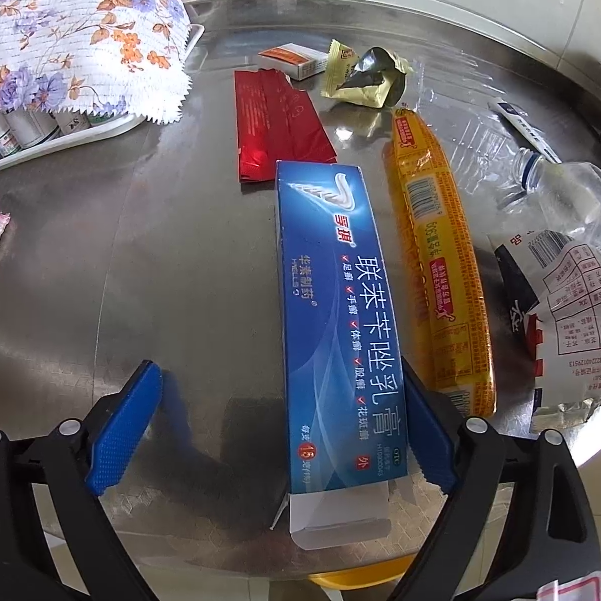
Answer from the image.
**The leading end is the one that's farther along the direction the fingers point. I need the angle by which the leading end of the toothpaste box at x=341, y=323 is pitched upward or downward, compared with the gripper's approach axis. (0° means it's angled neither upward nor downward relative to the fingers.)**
47 degrees up

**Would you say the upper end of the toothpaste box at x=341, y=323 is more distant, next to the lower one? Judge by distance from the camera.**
yep

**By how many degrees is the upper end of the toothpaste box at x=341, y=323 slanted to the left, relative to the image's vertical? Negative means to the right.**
7

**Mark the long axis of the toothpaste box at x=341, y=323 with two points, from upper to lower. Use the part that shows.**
x=315, y=155 and x=354, y=491

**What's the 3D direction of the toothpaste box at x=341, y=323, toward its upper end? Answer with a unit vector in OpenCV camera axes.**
(-0.07, -0.92, 0.39)

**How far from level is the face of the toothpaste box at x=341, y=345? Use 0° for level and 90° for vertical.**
9 degrees

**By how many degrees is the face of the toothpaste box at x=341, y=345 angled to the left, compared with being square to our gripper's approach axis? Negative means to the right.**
-10

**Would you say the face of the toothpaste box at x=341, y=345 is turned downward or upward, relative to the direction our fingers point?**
up

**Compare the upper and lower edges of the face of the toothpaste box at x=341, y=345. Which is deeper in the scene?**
upper

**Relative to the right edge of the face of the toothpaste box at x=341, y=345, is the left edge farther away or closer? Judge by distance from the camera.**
closer

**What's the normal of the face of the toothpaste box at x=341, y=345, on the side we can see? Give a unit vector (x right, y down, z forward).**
(0.22, -0.39, -0.89)

